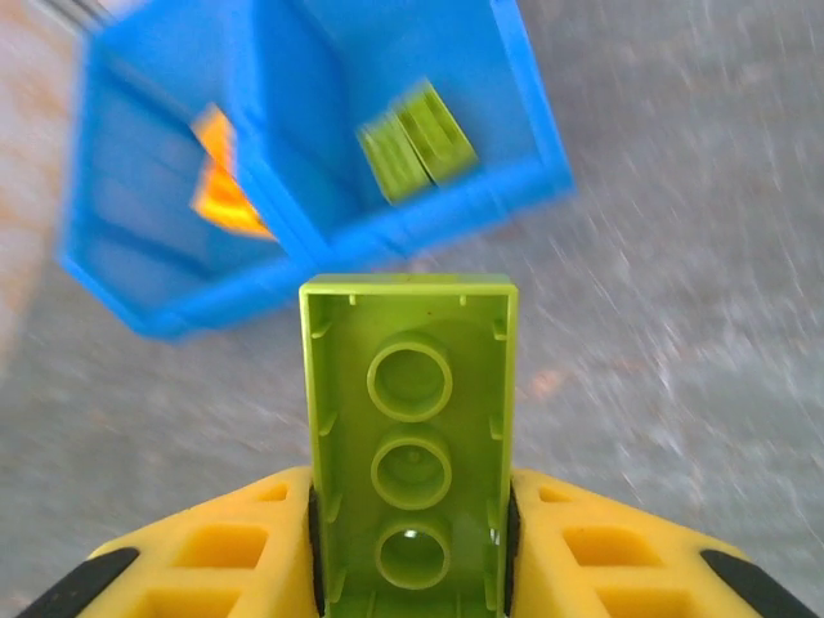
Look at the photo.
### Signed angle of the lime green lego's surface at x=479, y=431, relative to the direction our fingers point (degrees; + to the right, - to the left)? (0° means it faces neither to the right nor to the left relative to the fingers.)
-3

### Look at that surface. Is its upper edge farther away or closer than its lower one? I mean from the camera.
Closer

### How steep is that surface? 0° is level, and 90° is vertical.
32 degrees

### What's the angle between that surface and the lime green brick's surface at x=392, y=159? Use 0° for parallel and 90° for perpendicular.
34 degrees

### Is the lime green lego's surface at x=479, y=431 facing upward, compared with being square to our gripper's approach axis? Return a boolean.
True

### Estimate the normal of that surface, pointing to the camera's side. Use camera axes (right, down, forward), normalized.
[-0.06, 0.15, -0.99]

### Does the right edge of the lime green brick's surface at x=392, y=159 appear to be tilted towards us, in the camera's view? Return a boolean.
True

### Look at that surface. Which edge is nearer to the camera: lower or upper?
The lower edge

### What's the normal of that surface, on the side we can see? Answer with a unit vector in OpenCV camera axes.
[-0.54, -0.15, -0.83]

